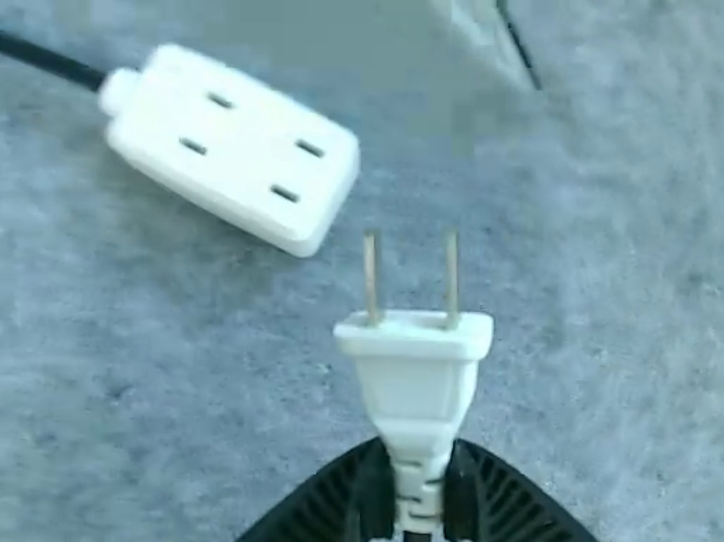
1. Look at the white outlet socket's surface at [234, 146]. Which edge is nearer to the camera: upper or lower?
The lower edge.
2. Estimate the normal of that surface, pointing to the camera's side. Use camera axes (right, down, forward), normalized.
(0.02, -0.23, -0.97)
